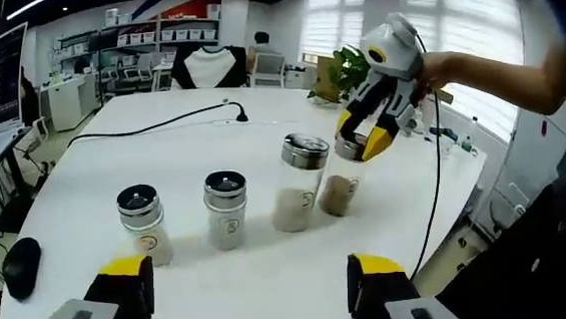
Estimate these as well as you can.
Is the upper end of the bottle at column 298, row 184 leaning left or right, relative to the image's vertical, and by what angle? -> right by 12 degrees
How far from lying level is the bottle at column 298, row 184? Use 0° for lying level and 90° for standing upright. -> 89 degrees
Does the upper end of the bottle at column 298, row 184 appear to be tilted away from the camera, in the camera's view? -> no
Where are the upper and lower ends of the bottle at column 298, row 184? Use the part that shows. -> column 308, row 135 and column 287, row 232
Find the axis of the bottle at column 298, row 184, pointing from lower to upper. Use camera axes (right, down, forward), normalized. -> x=0.14, y=-0.89, z=-0.44
